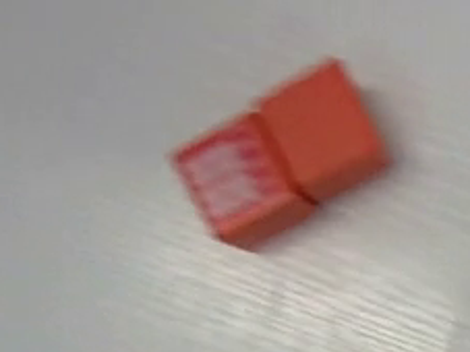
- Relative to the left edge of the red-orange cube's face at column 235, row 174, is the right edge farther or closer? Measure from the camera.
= Closer
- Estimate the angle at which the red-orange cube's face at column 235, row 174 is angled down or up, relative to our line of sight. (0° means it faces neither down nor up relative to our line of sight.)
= 11 degrees up
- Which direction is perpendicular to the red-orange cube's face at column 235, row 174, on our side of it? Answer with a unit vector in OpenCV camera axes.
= [-0.30, -0.18, -0.94]
